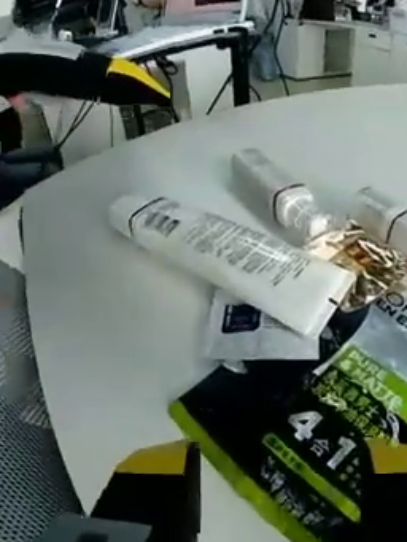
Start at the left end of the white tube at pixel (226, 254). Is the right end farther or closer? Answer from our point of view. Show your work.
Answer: Ends: right (341, 309); left (112, 202)
Axis, left to right (right, down, forward): (0.79, 0.40, -0.47)
Result: closer
